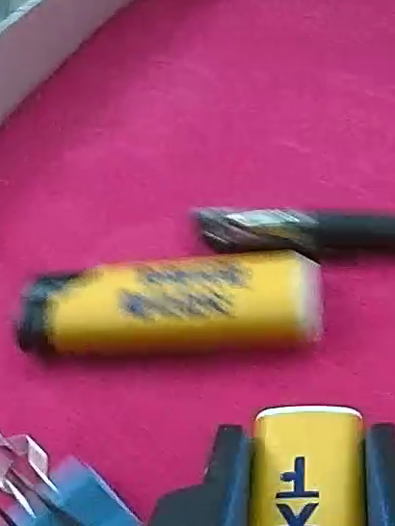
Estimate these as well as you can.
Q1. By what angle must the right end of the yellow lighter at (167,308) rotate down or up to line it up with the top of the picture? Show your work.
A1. Ends: right (321,299); left (15,316)
Result: turn it 3 deg down

